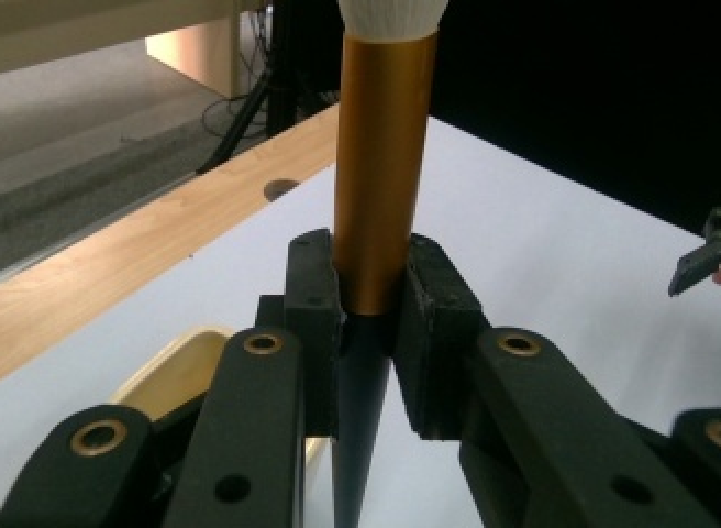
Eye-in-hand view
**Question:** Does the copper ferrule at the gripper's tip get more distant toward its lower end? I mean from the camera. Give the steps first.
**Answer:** Ends: lower [364, 314]; upper [392, 31]
Axis, upper to lower (right, down, forward): (-0.08, 0.89, 0.44)
Result: Yes

